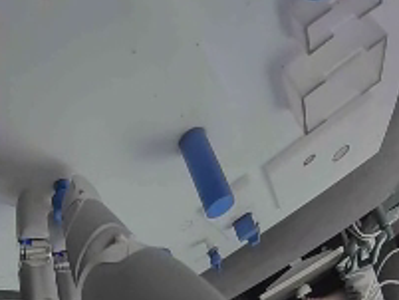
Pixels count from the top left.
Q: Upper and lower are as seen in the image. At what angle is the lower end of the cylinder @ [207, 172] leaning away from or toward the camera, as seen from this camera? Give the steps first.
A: Ends: lower [225, 212]; upper [188, 132]
Axis, upper to lower (right, down, forward): [0.41, 0.70, -0.59]
Result: 33° toward the camera
